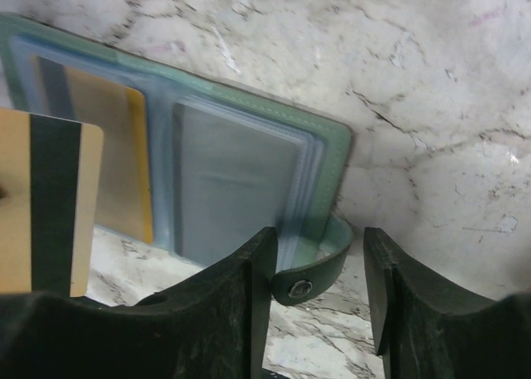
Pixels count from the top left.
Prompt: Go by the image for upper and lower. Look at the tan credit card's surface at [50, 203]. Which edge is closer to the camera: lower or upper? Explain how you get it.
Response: Normal (right, down, forward): (0.31, 0.56, -0.77)
Result: Upper.

